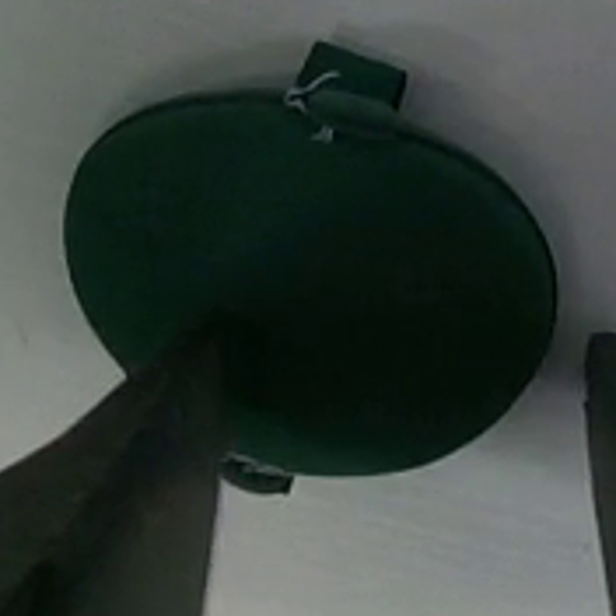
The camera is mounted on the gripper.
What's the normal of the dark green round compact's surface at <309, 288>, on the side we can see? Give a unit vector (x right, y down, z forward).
[-0.22, 0.59, -0.78]
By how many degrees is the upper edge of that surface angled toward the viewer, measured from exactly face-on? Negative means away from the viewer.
36
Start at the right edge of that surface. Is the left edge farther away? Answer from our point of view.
Yes.
